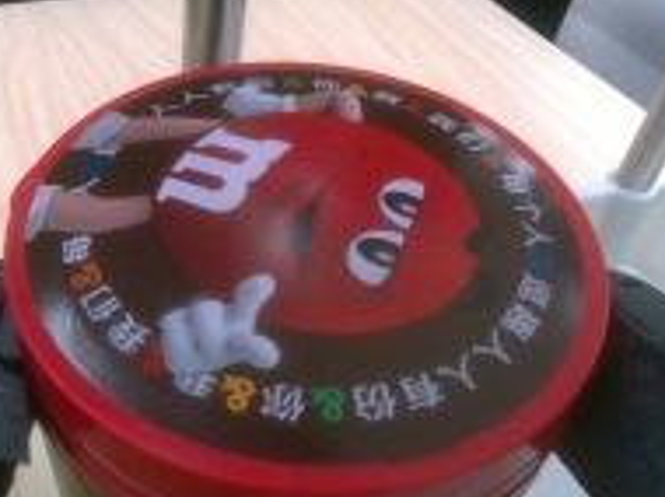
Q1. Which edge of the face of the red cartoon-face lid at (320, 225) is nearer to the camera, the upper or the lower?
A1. The lower edge

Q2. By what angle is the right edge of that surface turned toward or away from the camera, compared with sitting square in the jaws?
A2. Away from the camera by 1°

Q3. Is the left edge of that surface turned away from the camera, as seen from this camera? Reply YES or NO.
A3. NO

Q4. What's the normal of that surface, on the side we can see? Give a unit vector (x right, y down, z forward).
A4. (0.13, -0.67, -0.73)

